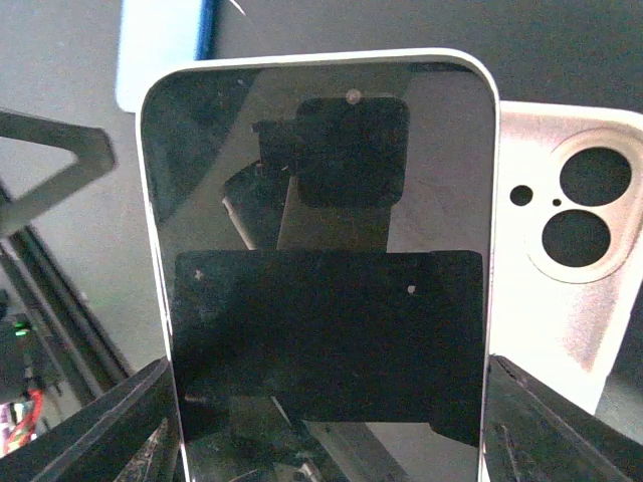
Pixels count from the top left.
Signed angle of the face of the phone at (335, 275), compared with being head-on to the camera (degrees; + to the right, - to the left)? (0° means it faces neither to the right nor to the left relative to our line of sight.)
-3
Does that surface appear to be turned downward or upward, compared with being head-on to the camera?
Down.
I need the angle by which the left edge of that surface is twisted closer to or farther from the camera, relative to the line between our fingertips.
Farther by 4 deg.
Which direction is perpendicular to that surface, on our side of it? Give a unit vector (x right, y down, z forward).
x=-0.08, y=0.16, z=-0.98
